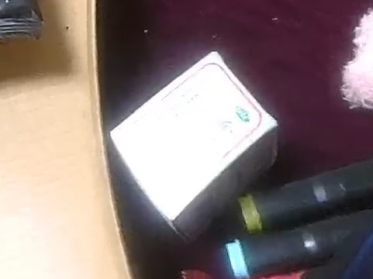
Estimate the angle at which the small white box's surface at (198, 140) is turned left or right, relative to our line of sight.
left by 7°

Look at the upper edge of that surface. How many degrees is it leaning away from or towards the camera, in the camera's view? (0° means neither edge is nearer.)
away by 21°

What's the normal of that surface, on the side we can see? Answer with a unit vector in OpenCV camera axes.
(-0.13, -0.35, -0.93)

